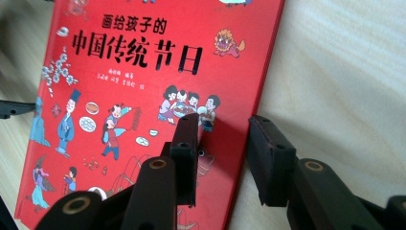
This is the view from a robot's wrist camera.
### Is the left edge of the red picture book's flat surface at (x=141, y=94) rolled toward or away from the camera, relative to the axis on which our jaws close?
away from the camera

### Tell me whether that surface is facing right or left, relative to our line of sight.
left

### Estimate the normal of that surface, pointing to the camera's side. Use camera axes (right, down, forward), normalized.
[-0.34, -0.02, -0.94]

